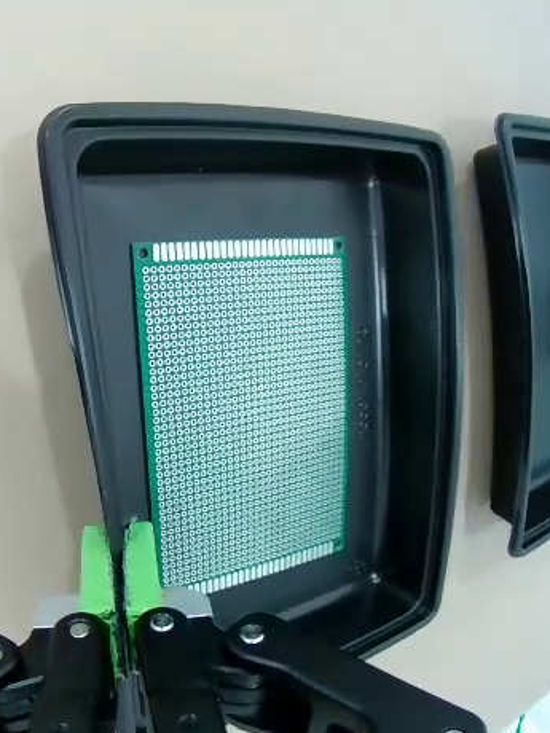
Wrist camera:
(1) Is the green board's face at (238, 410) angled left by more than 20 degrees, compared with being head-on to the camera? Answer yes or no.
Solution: no
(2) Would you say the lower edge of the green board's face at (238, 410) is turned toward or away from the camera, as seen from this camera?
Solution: away from the camera
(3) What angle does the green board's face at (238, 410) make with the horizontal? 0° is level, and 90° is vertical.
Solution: 3 degrees
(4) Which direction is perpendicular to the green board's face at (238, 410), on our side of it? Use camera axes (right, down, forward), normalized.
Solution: (0.54, 0.14, -0.83)
